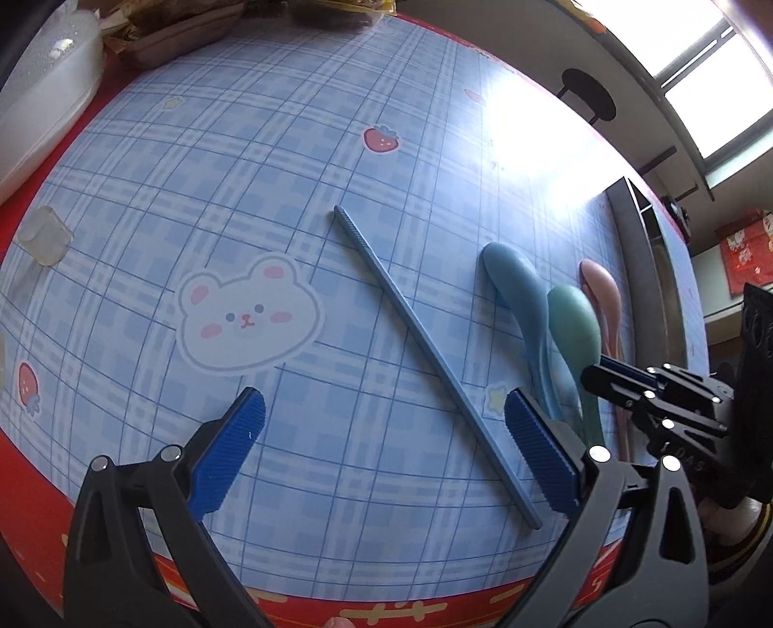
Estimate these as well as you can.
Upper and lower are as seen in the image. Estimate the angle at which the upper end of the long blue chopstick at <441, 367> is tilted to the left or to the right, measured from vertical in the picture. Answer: Left by 32°
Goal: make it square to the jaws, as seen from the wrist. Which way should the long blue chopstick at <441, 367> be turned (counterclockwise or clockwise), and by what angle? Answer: Turn it CW by 34°
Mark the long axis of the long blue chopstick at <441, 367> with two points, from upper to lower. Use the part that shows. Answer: <336, 205> and <539, 528>
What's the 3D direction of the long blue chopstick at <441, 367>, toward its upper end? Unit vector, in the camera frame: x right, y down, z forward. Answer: x=-0.54, y=-0.84, z=0.05
